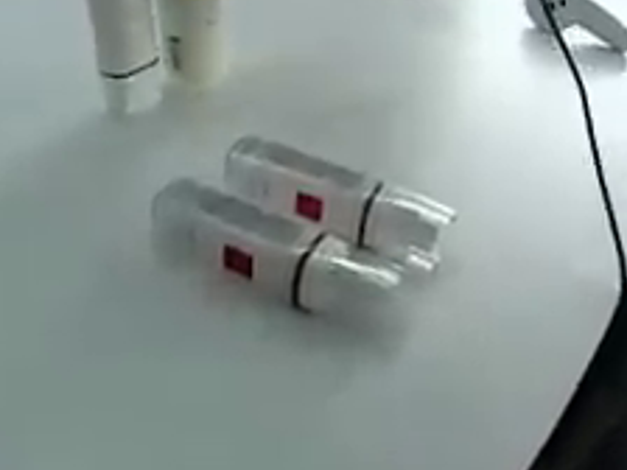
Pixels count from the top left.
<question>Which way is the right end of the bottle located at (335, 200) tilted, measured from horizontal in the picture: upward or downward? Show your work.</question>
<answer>Ends: right (444, 245); left (225, 159)
Result: Down</answer>
